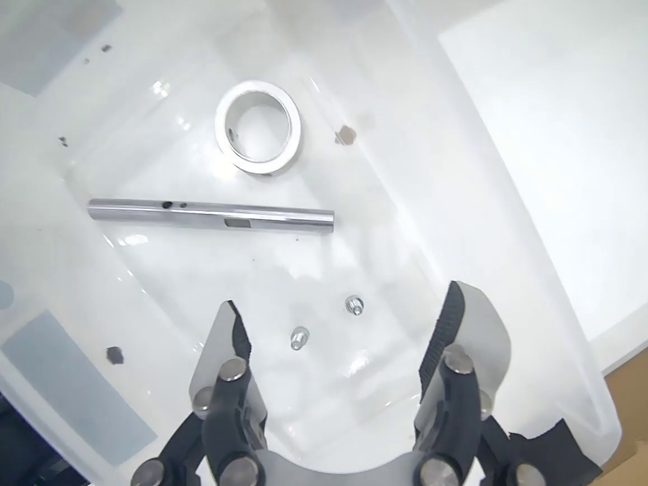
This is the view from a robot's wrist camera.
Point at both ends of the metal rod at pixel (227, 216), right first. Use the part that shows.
(333, 223) and (87, 211)

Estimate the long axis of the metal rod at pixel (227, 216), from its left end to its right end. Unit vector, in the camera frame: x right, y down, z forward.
[1.00, 0.07, -0.04]

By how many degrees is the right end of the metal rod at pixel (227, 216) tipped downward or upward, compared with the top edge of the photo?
3 degrees down

